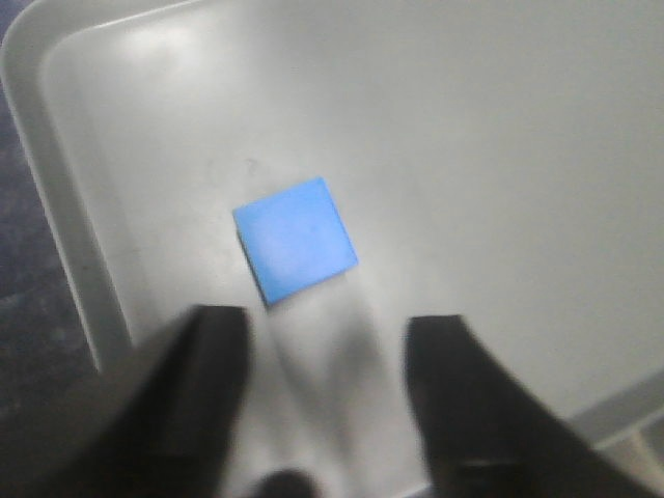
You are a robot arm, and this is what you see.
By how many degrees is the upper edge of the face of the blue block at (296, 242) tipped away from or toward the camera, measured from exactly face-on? Away by 10 degrees.
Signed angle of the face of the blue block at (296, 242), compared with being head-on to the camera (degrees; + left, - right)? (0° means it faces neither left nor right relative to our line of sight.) -3
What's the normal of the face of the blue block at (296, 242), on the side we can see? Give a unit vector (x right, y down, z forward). x=0.11, y=-0.16, z=-0.98
